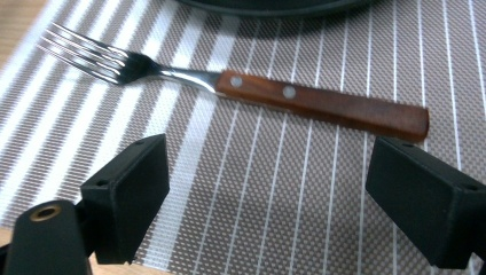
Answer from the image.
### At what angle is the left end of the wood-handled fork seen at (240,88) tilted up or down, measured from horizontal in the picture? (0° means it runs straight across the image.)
11 degrees up.

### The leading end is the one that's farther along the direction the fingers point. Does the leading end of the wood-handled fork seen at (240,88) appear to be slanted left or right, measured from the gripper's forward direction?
Left.

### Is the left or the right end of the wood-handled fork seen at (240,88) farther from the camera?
Left.

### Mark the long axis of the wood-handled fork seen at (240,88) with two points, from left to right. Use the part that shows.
(38,47) and (429,126)

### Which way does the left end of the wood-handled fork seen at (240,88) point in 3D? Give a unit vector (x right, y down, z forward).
[-0.93, -0.24, 0.26]

